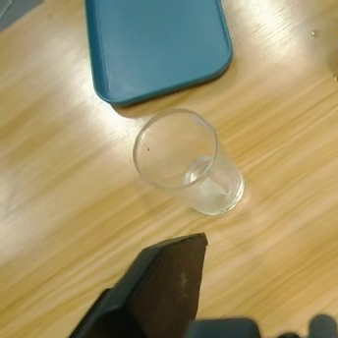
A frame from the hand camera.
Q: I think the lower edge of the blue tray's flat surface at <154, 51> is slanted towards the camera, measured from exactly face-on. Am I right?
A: yes
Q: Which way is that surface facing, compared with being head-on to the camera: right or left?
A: left
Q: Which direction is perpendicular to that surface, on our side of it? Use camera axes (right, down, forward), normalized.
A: (-0.48, -0.39, -0.79)
